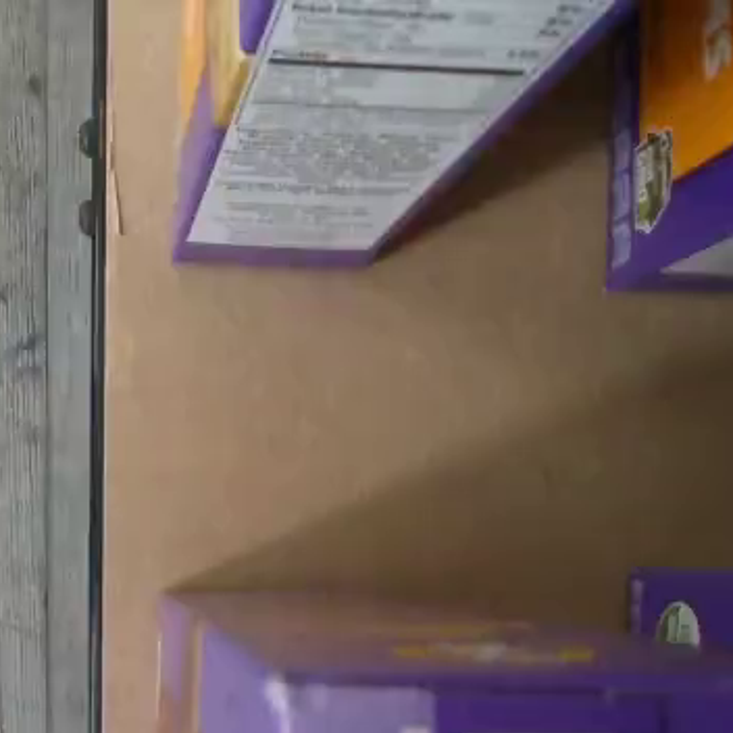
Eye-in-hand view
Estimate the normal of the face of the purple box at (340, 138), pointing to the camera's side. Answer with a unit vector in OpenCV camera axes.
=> [-0.02, 0.99, -0.14]
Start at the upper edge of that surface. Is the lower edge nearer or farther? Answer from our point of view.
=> farther
